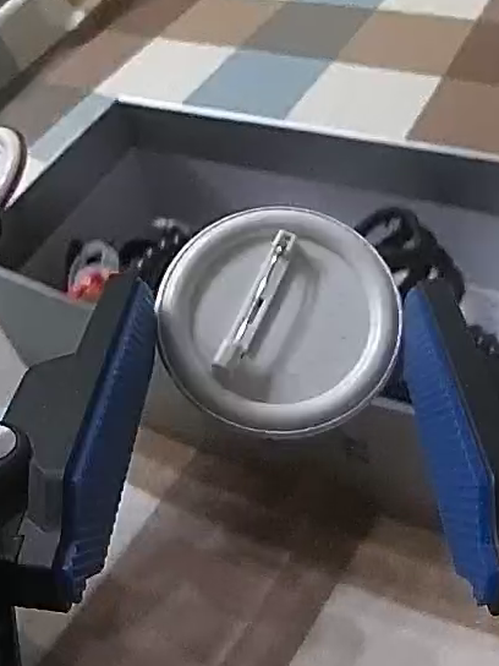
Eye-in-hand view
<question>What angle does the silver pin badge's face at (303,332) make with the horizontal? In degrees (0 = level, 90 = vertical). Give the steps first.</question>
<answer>Normal (right, down, forward): (-0.04, -0.28, -0.96)
Up: (-0.20, -0.62, -0.76)
Result: 25°</answer>
